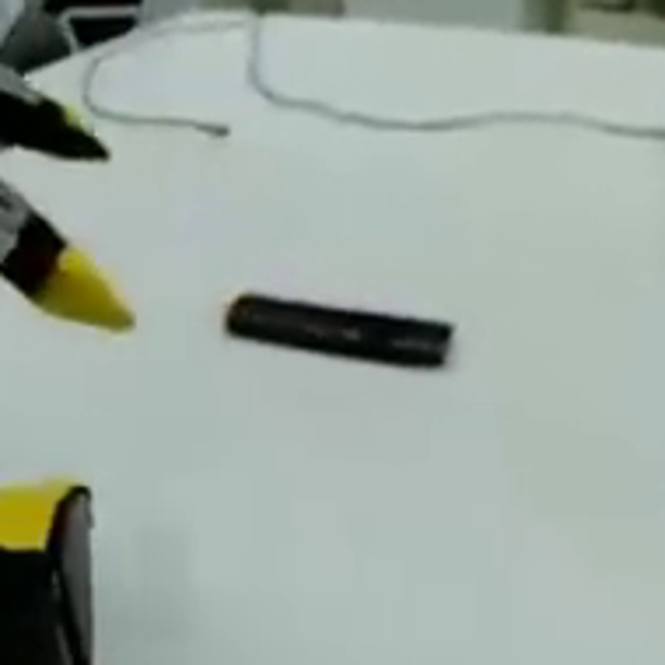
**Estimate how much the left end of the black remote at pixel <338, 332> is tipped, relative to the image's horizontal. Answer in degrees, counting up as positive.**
9

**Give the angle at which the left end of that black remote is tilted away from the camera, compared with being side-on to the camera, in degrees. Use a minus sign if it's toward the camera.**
17

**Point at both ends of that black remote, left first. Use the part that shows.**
<226, 312> and <451, 348>

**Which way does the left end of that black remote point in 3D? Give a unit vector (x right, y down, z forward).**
[-0.94, -0.14, 0.29]

